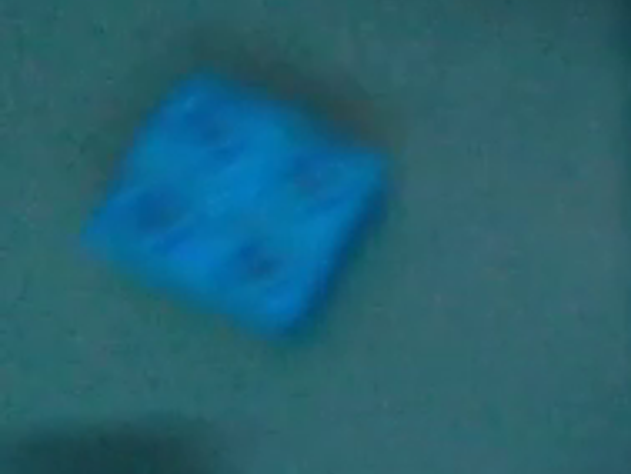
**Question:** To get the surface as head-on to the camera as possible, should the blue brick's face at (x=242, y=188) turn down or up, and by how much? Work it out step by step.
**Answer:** Normal (right, down, forward): x=-0.12, y=-0.17, z=-0.98
Result: Turn it 12 degrees down

